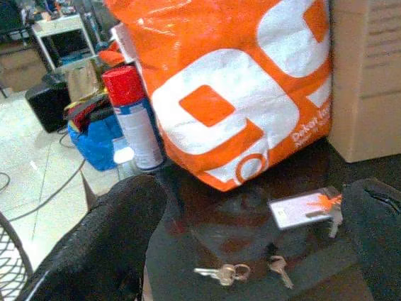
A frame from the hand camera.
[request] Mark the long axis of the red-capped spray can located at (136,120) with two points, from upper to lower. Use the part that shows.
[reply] (116,68) and (155,167)
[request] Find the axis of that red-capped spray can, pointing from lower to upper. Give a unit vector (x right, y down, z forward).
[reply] x=-0.22, y=-0.82, z=-0.52
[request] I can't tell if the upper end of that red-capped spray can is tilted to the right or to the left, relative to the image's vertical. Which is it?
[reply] To the left
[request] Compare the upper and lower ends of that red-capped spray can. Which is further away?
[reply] The lower end
